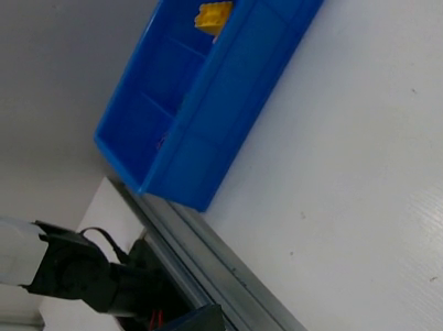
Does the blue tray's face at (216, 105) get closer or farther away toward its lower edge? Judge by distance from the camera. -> farther away
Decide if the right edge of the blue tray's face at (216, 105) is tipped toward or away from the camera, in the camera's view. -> away from the camera
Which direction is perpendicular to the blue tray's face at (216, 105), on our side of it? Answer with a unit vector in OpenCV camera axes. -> [0.45, 0.37, -0.81]
